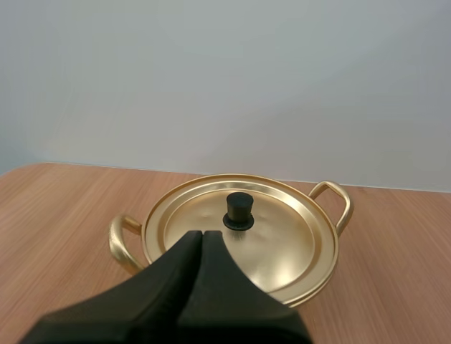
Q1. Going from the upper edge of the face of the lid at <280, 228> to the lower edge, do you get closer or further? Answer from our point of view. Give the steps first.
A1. Normal (right, down, forward): (-0.02, -0.88, -0.48)
Result: closer

